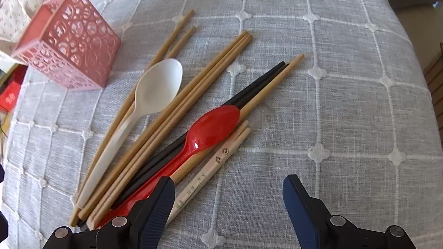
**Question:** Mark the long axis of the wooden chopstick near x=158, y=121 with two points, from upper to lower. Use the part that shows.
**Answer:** x=246, y=31 and x=81, y=219

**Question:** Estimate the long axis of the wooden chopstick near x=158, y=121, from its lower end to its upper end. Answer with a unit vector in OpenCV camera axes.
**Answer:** x=0.65, y=-0.74, z=0.17

